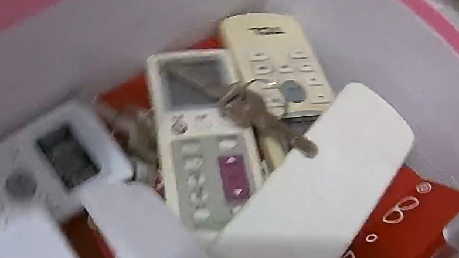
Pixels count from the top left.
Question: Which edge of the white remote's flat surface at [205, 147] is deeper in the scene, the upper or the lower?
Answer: upper

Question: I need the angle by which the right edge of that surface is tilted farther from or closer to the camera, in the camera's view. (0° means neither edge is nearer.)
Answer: farther by 3°

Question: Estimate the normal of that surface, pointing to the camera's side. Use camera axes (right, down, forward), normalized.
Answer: x=0.10, y=-0.53, z=-0.84

